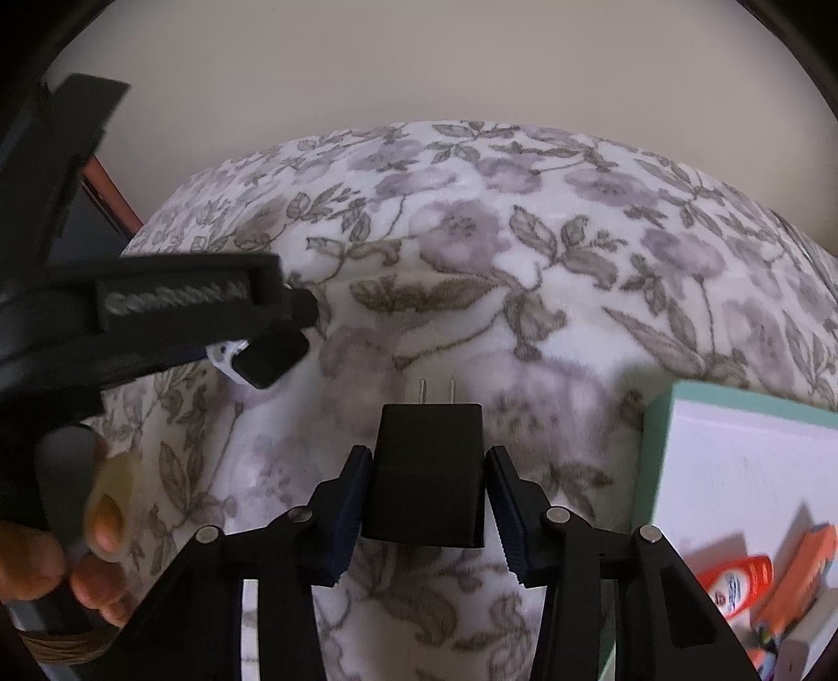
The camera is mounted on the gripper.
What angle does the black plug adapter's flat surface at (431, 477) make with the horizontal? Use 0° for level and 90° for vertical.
14°.
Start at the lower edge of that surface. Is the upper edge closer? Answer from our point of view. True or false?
False.
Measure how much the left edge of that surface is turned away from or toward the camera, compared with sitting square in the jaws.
8° away from the camera.
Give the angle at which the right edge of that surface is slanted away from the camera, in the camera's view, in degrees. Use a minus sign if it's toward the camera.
-8
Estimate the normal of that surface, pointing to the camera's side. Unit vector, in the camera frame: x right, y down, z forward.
[-0.16, -0.69, -0.70]
